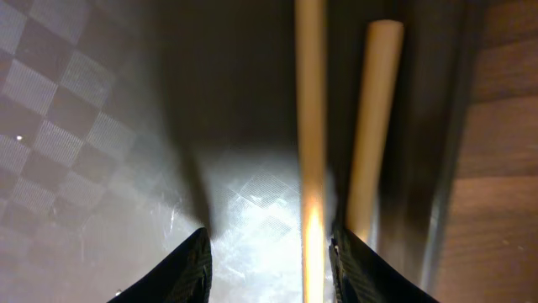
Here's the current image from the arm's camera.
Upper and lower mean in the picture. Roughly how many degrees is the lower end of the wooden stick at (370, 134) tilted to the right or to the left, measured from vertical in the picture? 8° left
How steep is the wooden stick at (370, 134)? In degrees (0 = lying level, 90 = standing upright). 2°
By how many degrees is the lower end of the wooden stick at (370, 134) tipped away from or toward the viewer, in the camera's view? 21° away
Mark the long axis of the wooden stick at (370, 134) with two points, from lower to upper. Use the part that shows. (356, 240) and (385, 20)
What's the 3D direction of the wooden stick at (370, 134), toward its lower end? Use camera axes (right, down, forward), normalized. [0.02, 0.92, 0.39]
